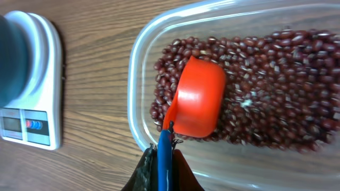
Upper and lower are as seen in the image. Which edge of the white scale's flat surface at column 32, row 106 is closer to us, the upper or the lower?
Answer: The upper edge
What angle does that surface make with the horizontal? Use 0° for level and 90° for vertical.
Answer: 8°
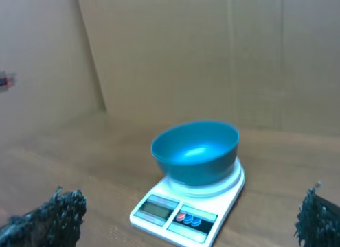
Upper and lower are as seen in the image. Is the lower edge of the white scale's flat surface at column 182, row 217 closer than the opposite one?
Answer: Yes
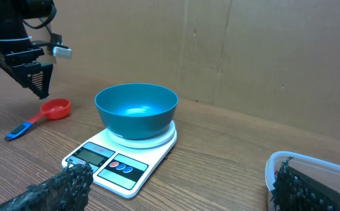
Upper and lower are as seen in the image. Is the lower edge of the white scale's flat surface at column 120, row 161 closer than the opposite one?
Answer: Yes
